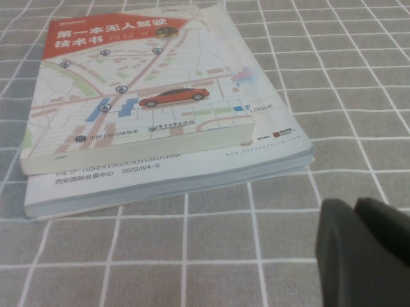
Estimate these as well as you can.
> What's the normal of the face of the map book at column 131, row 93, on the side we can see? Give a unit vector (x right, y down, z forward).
(-0.03, -0.73, -0.68)
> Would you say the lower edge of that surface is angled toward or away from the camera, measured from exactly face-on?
toward
